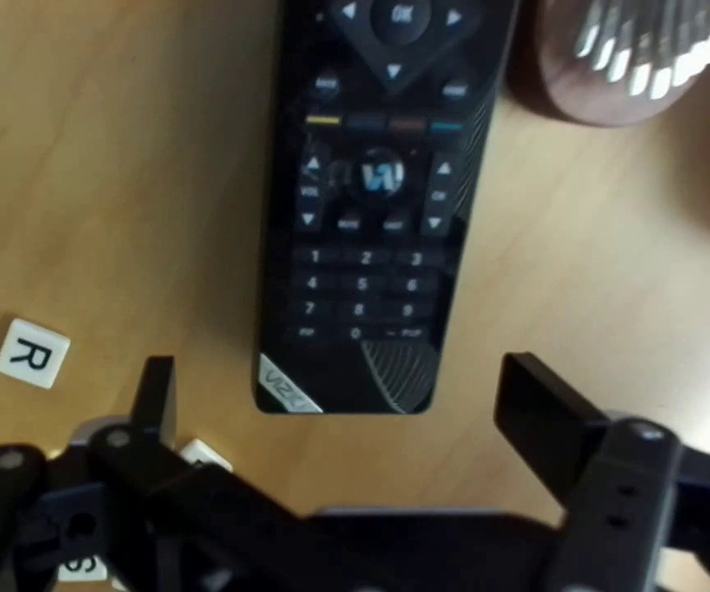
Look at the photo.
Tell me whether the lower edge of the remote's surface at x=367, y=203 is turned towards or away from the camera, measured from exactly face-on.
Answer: away
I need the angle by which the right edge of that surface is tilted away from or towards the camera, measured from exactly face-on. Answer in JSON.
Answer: {"direction": "away", "degrees": 14}
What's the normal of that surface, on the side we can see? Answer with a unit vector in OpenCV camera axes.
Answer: x=0.21, y=0.38, z=-0.90
